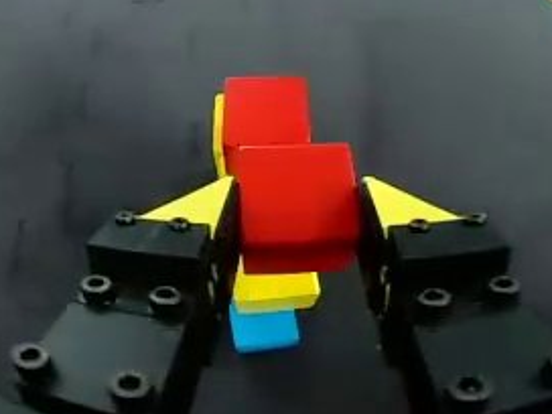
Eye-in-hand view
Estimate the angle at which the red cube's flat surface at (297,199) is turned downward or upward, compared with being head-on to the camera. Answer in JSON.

{"direction": "up", "degrees": 21}

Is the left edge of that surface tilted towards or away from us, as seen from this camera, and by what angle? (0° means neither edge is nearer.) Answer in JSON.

{"direction": "towards", "degrees": 2}

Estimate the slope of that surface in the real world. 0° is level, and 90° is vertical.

4 deg

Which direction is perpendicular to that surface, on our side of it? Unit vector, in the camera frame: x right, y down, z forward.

[0.00, -0.34, -0.94]

